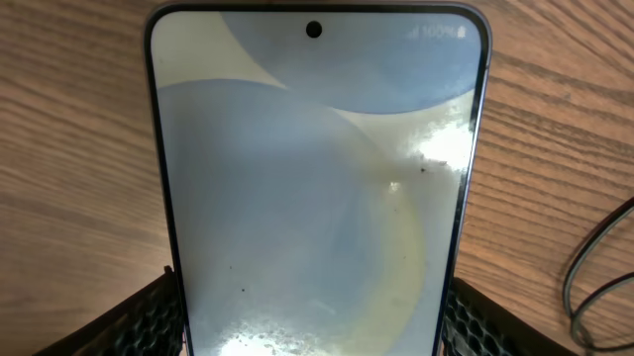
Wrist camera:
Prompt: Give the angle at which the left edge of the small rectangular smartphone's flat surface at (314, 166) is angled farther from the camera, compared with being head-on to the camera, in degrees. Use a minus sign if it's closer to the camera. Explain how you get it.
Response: Normal (right, down, forward): x=-0.03, y=0.32, z=-0.95
Result: 2

